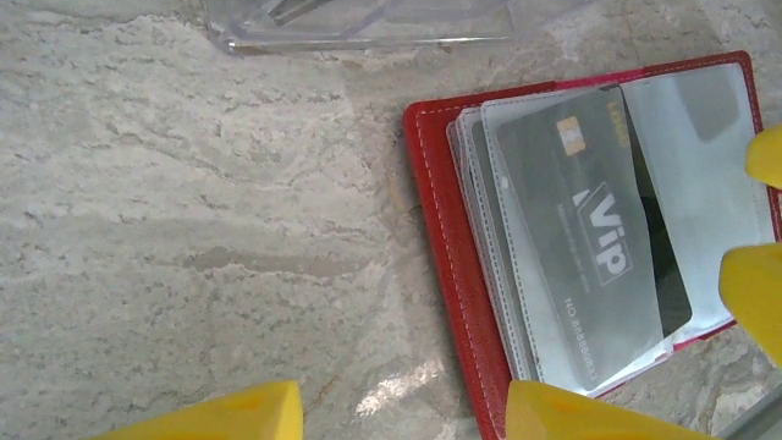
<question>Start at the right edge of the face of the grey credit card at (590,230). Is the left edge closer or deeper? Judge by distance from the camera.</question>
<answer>Closer</answer>
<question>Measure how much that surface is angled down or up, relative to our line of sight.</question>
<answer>3 degrees up</answer>
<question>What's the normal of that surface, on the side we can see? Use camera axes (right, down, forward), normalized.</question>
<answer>x=0.37, y=-0.06, z=-0.93</answer>
